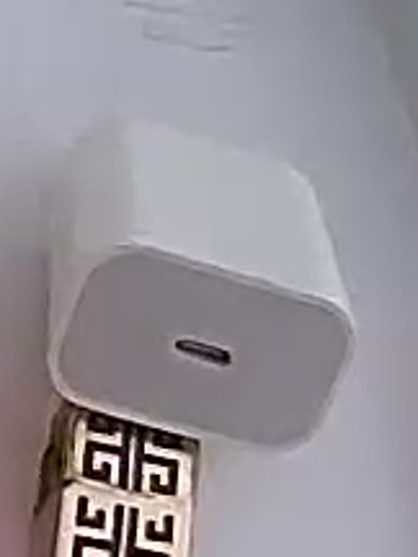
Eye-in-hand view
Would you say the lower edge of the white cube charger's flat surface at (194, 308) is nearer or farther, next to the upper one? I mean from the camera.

Farther

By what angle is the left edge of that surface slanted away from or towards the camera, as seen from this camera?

Towards by 6°

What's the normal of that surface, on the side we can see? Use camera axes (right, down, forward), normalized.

[0.10, 0.47, -0.88]

